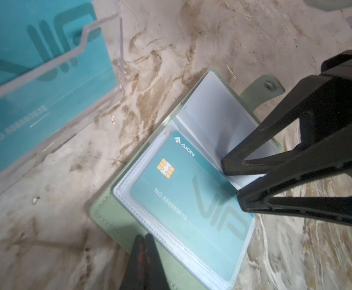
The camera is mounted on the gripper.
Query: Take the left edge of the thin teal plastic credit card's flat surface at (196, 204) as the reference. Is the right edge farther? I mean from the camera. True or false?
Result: True
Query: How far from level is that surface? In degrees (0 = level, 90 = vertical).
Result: 1 deg
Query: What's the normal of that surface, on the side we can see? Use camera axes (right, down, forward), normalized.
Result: [0.51, -0.29, -0.81]
